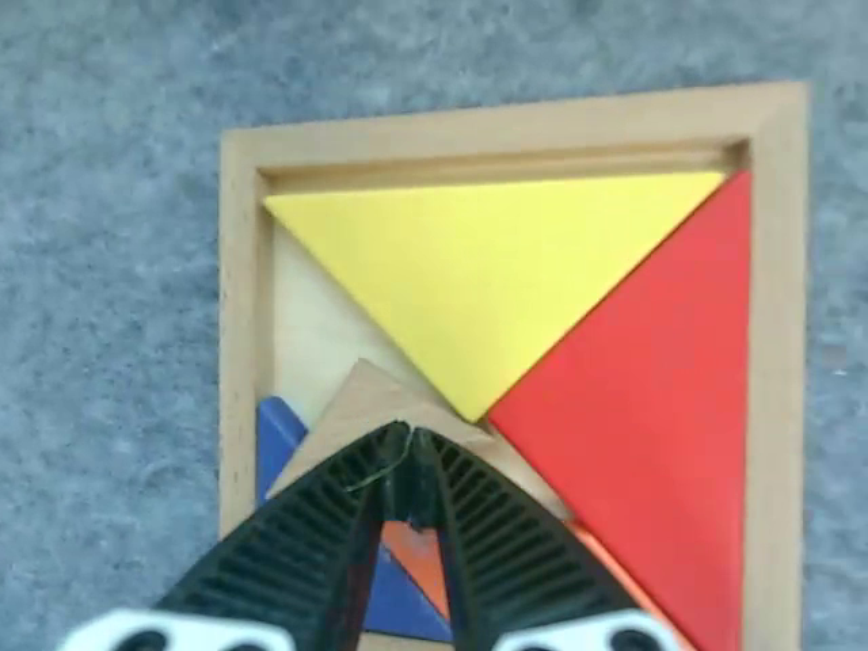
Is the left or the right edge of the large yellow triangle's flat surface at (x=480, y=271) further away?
left

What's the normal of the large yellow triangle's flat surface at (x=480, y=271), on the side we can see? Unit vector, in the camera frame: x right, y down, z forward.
(-0.27, -0.02, -0.96)

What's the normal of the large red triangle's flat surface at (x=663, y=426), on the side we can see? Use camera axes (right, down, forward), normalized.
(-0.25, 0.00, -0.97)

